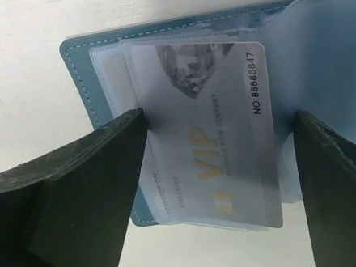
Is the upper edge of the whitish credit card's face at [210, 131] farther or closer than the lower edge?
closer
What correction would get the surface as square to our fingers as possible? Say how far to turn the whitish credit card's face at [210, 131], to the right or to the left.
turn it 12 deg to the right
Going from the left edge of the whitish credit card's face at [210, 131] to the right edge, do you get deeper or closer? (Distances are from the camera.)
closer
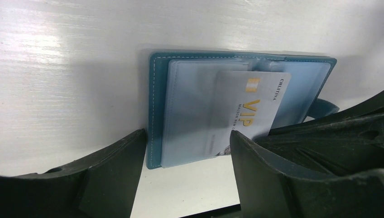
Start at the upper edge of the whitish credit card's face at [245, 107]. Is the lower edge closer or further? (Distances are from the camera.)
further
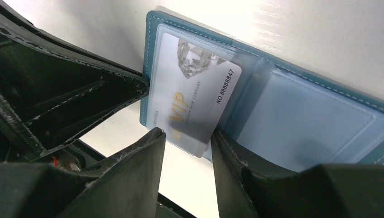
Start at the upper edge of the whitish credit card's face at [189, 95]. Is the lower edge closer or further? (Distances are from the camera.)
further
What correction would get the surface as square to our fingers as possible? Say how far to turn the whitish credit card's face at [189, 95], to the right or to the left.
turn it 29 deg to the right
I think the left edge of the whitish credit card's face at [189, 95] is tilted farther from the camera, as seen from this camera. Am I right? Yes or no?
yes
